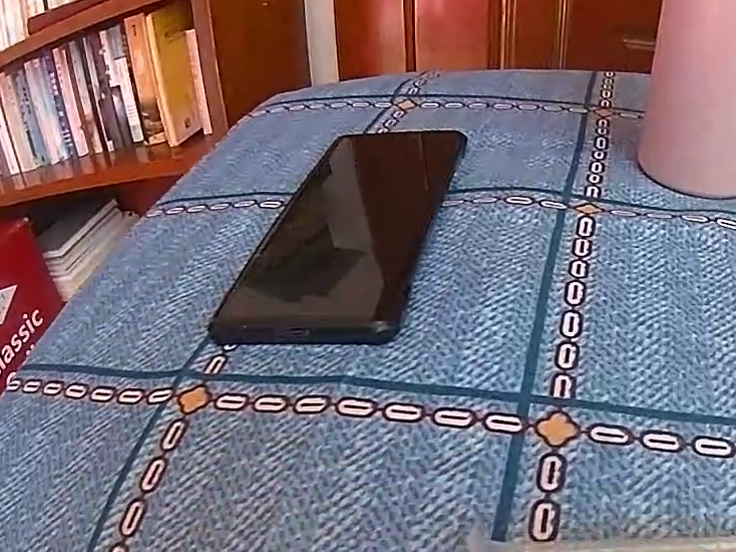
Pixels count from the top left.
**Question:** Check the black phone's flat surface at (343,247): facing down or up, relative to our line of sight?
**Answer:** Up

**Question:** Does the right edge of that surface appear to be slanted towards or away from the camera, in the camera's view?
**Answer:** Towards

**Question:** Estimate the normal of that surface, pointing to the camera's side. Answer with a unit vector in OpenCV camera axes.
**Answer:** (-0.17, -0.80, -0.58)

